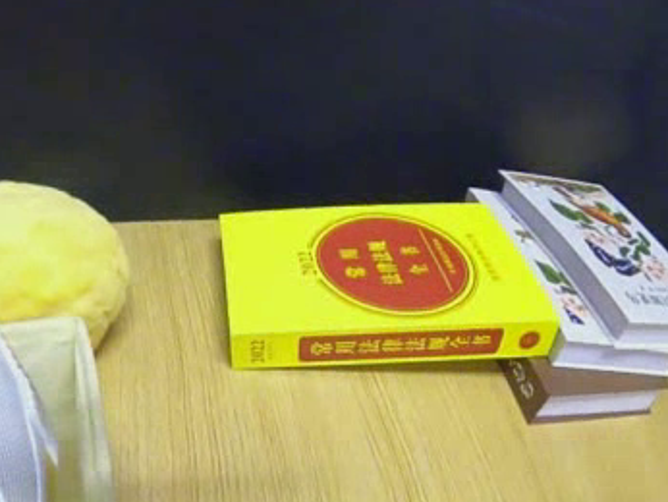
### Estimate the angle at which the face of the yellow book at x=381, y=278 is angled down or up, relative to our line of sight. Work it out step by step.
Normal (right, down, forward): [0.01, -0.81, -0.59]
Result: 51 deg up

